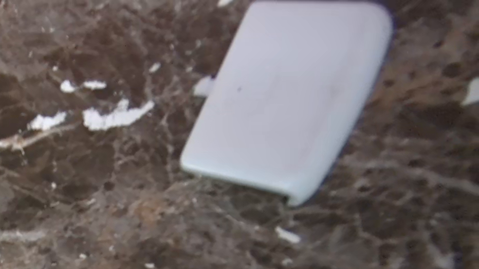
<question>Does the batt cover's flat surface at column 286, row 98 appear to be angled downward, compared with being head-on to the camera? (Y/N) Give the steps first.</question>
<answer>Normal (right, down, forward): x=0.15, y=-0.49, z=-0.86
Result: N</answer>
